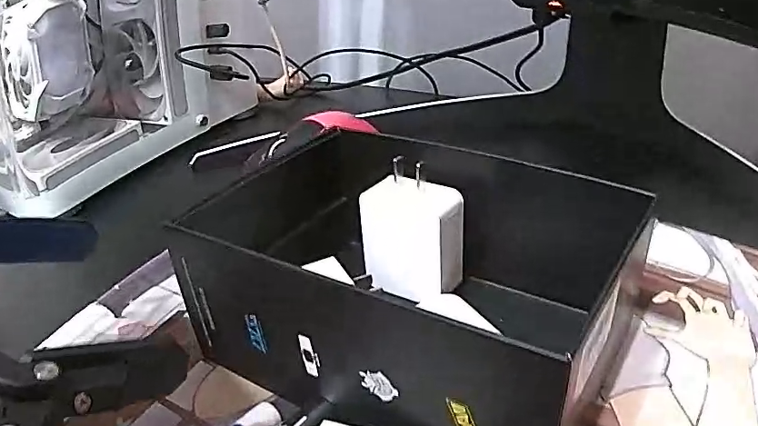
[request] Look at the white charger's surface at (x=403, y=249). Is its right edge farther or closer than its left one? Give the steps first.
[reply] Normal (right, down, forward): [-0.57, 0.40, -0.72]
Result: Closer
